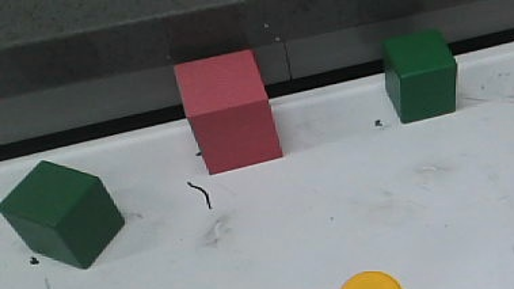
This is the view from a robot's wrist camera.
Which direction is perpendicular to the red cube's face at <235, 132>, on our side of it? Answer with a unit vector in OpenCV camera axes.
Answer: [0.19, 0.65, -0.73]
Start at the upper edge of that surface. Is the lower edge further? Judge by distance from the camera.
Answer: Yes
